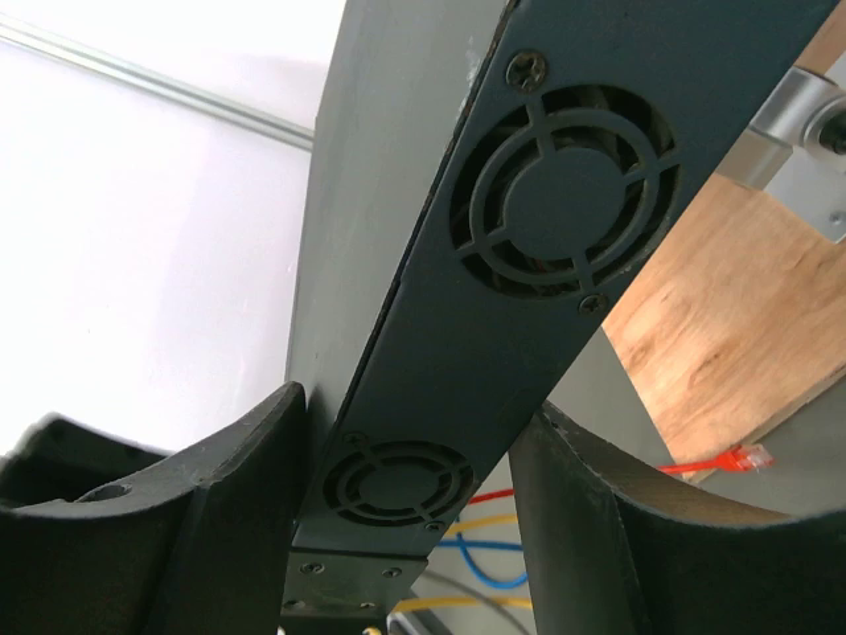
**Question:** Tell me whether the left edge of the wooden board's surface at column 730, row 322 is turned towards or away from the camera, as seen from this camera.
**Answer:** away

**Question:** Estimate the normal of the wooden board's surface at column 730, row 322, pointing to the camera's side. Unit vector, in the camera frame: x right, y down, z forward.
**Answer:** x=-0.90, y=-0.24, z=-0.35

